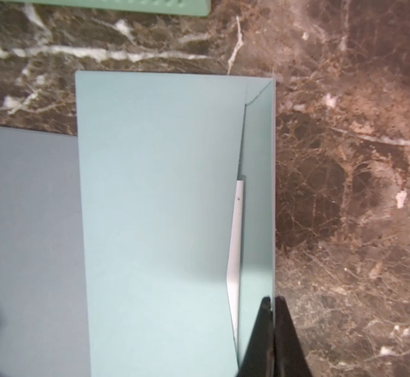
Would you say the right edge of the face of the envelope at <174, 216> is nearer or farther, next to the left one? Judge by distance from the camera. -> nearer
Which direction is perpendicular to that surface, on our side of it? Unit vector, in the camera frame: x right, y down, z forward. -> [-0.21, 0.06, -0.97]
